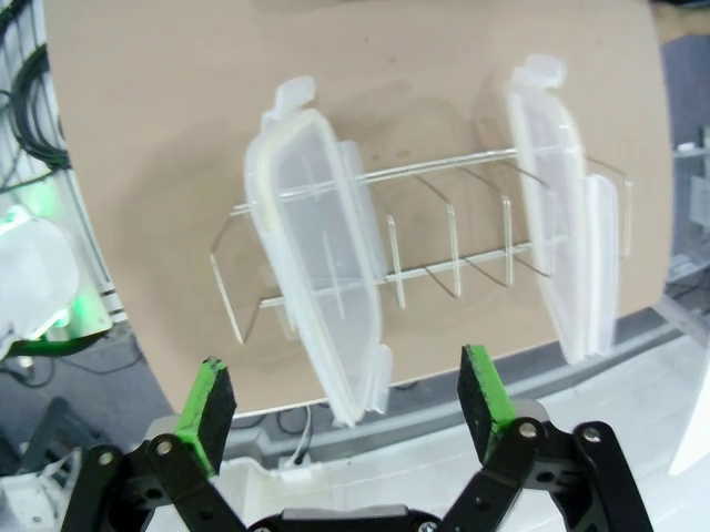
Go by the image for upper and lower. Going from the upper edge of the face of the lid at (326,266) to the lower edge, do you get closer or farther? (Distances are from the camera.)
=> closer
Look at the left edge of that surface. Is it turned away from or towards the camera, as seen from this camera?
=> towards
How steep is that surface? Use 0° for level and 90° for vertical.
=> 78 degrees
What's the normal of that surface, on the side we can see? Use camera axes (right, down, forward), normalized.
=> [0.97, -0.17, -0.20]
